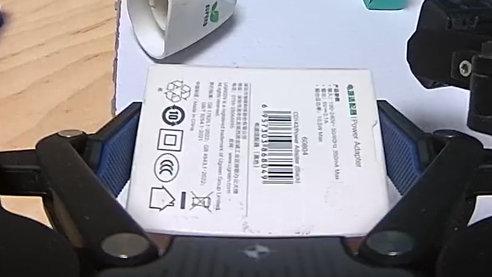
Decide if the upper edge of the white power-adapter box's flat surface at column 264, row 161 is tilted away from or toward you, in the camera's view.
away from me
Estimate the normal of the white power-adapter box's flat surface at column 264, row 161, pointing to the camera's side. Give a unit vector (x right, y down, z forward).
[-0.01, -0.44, -0.90]
